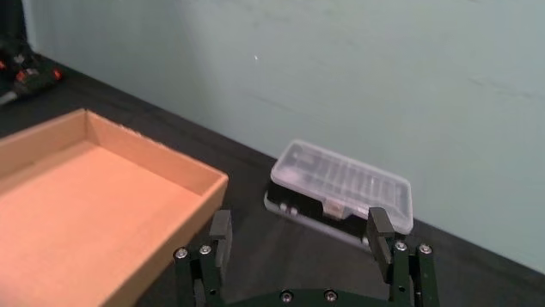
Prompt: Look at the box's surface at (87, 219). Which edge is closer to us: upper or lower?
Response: Lower

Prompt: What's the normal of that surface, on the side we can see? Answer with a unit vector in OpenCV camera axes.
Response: (0.23, -0.83, -0.51)

